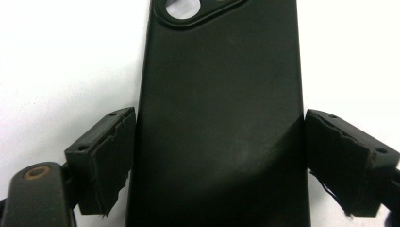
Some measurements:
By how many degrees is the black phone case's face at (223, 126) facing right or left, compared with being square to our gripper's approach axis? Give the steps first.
Normal (right, down, forward): (0.00, -0.14, -0.99)
Fingers: (0.00, -0.30, 0.95)
Result: 0°
